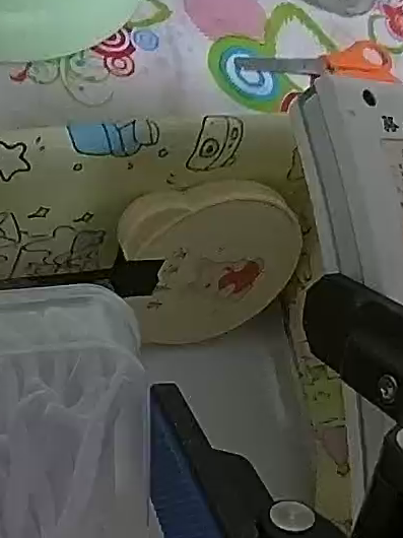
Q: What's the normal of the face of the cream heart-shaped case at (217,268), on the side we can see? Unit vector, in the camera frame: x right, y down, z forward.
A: x=0.39, y=0.67, z=-0.64
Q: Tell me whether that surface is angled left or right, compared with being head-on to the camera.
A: right
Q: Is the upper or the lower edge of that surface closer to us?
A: upper
